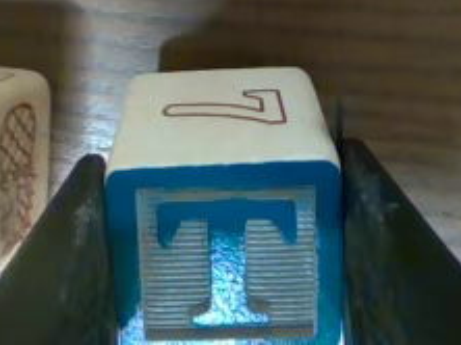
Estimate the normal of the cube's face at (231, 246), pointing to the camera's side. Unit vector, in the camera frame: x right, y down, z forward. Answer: (0.07, 0.37, -0.93)
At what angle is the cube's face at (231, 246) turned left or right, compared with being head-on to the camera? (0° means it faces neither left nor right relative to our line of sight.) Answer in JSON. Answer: {"direction": "right", "degrees": 4}
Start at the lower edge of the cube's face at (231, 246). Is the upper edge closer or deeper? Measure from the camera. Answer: Closer
